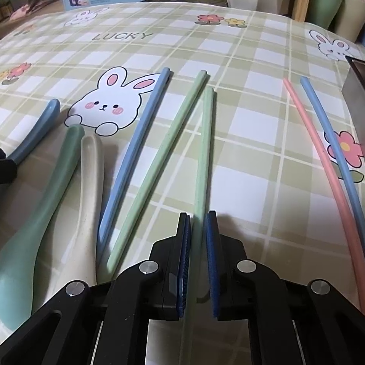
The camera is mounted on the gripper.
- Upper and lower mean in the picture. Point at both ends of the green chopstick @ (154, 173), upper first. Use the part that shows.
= (205, 71) and (108, 276)
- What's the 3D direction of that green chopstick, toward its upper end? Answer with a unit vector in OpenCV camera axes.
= (0.32, -0.82, 0.47)
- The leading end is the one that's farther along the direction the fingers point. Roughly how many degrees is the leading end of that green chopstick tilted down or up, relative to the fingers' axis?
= up by 41 degrees
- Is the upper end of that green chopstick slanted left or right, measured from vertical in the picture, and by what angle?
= right by 25 degrees
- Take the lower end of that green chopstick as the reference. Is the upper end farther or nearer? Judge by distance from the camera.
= farther
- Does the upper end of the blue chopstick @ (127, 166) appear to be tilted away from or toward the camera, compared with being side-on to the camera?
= away from the camera
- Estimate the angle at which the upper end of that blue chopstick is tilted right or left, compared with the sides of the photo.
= right by 21 degrees
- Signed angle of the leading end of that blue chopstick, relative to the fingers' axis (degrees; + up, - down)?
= 41
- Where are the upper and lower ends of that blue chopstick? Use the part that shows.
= (169, 68) and (94, 267)
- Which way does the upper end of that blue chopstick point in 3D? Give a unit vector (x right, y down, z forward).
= (0.19, -0.85, 0.49)
